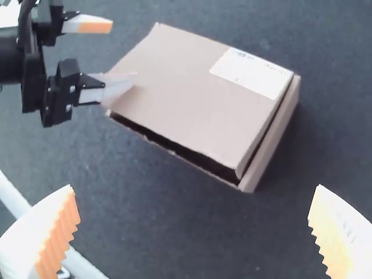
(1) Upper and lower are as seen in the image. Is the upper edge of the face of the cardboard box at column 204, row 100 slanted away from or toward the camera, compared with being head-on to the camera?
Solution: Away
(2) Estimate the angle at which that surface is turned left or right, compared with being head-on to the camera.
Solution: Left by 11°
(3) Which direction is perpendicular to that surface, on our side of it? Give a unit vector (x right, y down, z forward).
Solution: x=-0.20, y=-0.44, z=-0.87
